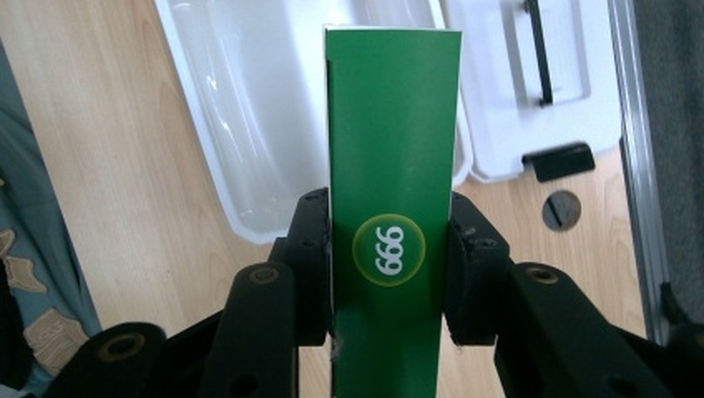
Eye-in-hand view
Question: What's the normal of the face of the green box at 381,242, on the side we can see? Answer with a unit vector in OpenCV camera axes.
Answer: [-0.01, 0.20, -0.98]

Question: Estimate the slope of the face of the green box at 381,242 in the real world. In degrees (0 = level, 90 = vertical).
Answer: 10 degrees.

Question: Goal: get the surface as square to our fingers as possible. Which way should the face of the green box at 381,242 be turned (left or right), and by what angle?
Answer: Turn it right by 1 degree.

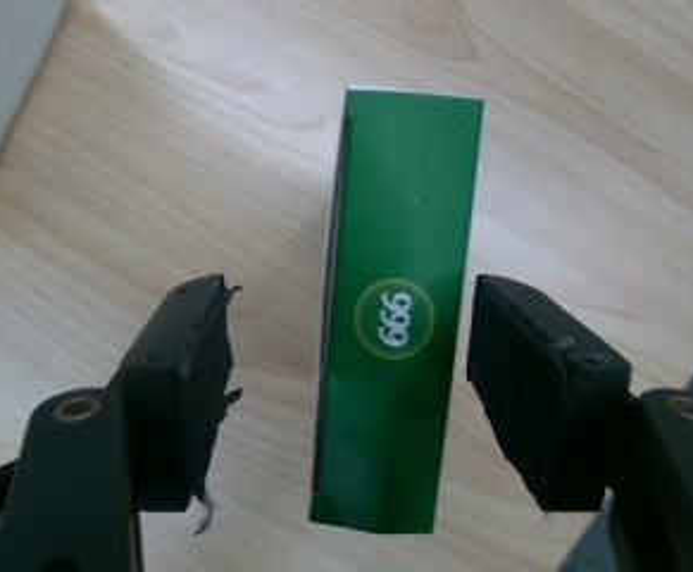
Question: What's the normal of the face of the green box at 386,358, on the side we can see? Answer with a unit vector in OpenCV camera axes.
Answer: [0.01, 0.08, -1.00]

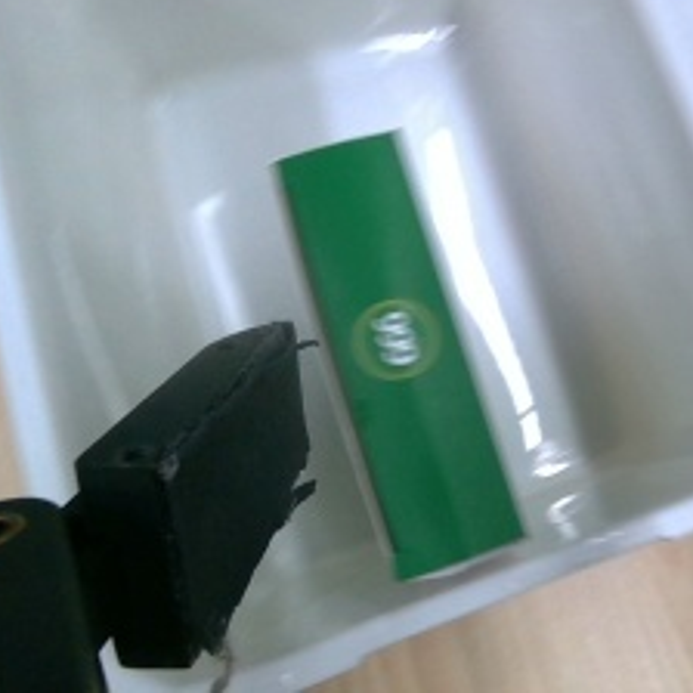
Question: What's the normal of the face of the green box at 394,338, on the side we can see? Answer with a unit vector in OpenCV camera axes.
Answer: [-0.14, -0.15, -0.98]

